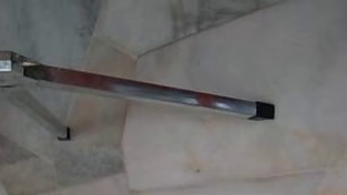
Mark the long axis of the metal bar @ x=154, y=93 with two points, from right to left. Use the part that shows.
x=274, y=112 and x=23, y=73
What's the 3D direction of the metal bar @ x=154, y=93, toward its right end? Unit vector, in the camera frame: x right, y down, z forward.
[0.90, 0.12, 0.42]
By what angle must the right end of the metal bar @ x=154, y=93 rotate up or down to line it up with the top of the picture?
Turn it 9 degrees up.
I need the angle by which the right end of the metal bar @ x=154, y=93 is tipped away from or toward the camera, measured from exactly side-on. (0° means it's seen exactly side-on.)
24 degrees away.
